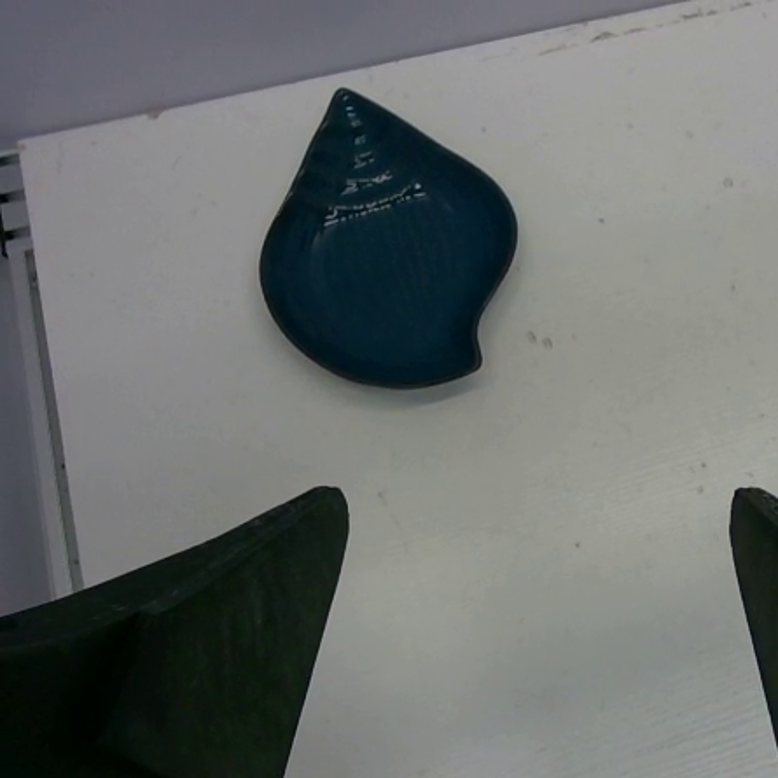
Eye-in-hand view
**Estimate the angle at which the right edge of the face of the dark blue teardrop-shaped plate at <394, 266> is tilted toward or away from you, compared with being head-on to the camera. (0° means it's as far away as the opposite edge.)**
8 degrees toward me

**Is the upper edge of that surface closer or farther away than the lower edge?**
farther away

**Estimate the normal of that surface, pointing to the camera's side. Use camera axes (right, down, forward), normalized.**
[-0.14, -0.27, -0.95]

